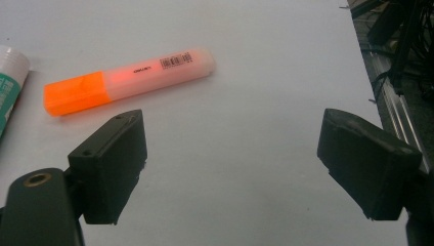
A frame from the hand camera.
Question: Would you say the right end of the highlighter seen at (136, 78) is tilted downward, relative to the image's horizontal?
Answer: No

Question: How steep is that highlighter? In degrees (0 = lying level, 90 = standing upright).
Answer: 0°

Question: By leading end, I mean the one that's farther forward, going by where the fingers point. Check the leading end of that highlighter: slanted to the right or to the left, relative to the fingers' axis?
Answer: To the right

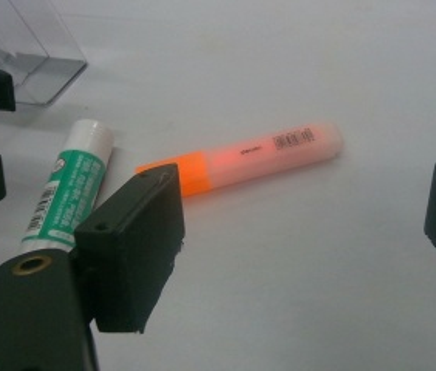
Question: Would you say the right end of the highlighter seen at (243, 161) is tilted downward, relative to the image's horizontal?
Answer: No

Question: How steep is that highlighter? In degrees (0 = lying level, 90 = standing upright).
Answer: 1°

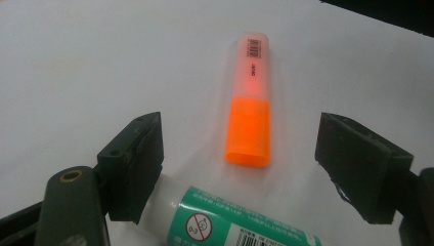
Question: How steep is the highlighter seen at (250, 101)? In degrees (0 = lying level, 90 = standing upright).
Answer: 0°

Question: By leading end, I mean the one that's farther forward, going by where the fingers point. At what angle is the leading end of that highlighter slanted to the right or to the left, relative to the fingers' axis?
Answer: To the right by 9°

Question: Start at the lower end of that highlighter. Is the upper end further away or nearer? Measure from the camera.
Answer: Further away

